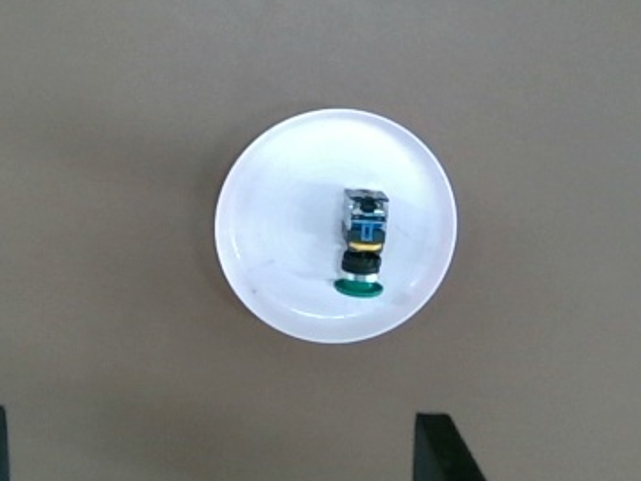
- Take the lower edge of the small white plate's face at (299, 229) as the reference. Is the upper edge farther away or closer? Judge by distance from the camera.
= closer
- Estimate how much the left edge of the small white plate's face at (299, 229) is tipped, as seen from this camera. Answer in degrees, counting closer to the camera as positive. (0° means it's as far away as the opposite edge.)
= 2
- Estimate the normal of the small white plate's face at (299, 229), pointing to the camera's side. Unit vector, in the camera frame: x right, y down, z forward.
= [0.07, 0.24, -0.97]
